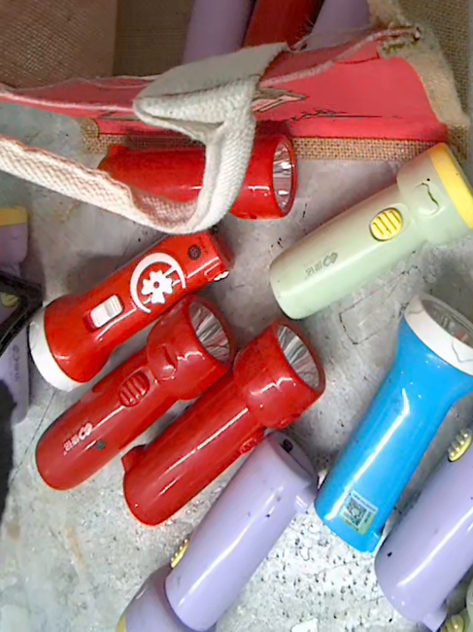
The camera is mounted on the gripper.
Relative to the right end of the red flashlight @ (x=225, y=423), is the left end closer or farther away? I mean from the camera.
farther away
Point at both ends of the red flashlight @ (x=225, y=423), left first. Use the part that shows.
(x=130, y=511) and (x=310, y=346)
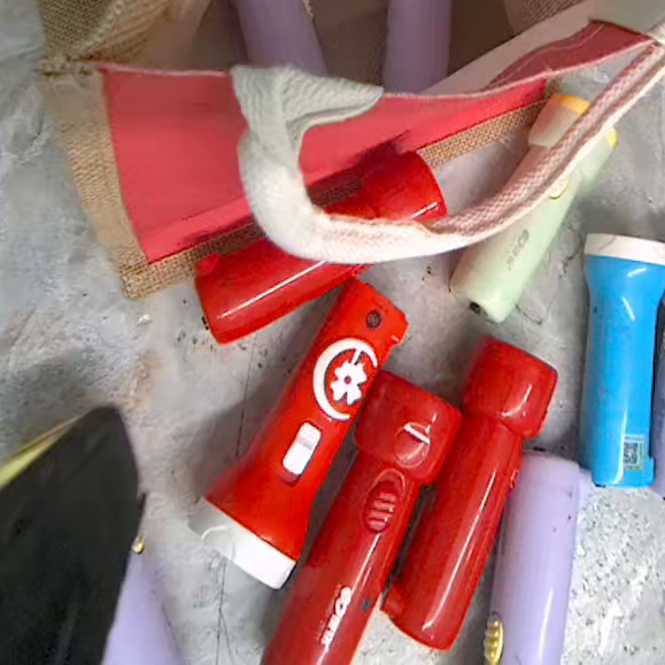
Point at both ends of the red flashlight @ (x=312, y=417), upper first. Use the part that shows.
(x=380, y=293) and (x=233, y=562)
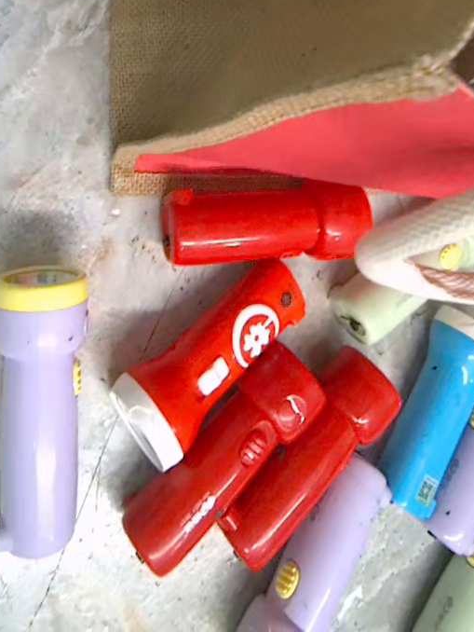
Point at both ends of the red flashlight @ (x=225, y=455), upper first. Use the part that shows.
(x=303, y=364) and (x=138, y=555)
